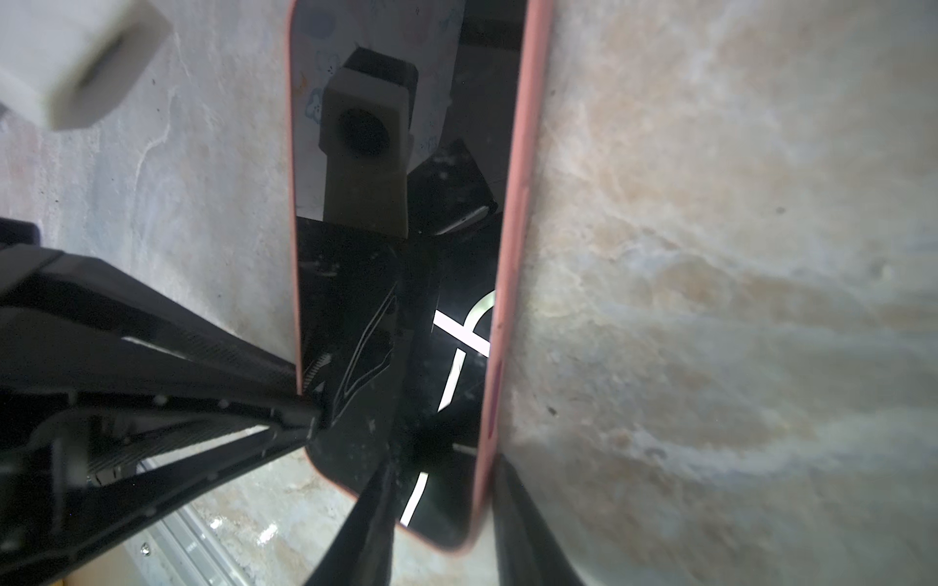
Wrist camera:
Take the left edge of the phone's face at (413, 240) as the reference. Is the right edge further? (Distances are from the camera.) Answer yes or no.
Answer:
no
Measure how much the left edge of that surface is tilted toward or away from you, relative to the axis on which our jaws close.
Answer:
away by 25°
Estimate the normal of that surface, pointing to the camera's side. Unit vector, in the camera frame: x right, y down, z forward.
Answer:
x=-0.35, y=0.19, z=-0.92
